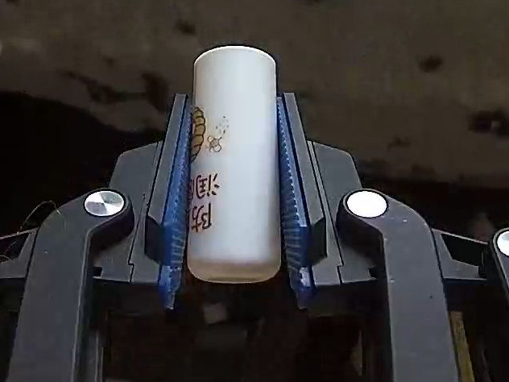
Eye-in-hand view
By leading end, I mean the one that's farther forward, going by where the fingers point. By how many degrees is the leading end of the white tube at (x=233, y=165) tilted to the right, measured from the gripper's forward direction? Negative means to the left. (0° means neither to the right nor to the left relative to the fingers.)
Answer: 3
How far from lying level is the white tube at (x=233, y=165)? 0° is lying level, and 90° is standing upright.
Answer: 9 degrees
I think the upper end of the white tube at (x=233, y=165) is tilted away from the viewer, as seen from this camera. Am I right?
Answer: Yes
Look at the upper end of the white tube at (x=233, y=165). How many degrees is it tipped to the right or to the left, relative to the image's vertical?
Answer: 3 degrees to the right
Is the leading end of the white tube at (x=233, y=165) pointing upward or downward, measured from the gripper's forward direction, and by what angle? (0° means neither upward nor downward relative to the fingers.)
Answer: 32 degrees upward
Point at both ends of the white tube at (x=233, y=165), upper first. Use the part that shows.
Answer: (x=239, y=46) and (x=227, y=282)
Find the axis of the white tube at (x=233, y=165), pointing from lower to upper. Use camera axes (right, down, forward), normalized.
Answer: (0.02, -0.94, 0.34)
